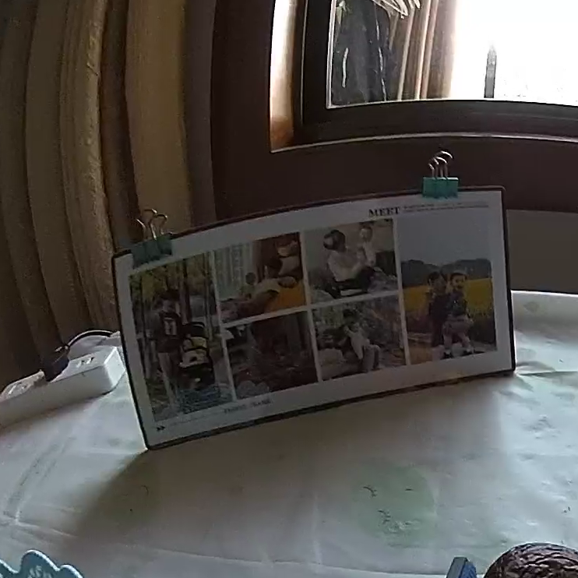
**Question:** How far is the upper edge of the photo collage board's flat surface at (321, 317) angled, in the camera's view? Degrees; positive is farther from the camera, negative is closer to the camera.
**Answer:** -4

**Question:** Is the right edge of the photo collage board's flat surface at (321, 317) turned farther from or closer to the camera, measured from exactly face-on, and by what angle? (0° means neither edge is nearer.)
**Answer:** Closer by 1 degree

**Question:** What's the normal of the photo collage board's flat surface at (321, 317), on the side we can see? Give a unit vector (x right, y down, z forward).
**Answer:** x=-0.08, y=0.01, z=-1.00

